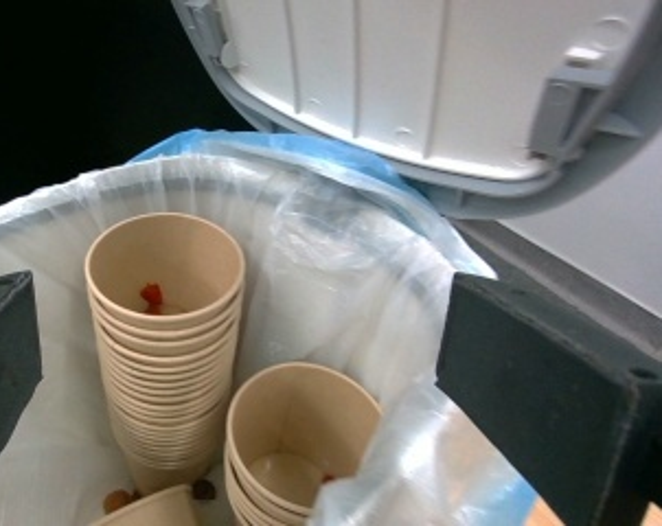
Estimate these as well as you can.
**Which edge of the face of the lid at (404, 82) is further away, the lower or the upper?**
Lower.

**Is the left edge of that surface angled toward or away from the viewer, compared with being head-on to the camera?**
Away.

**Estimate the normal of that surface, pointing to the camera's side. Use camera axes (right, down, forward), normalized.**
x=-0.64, y=0.62, z=-0.45

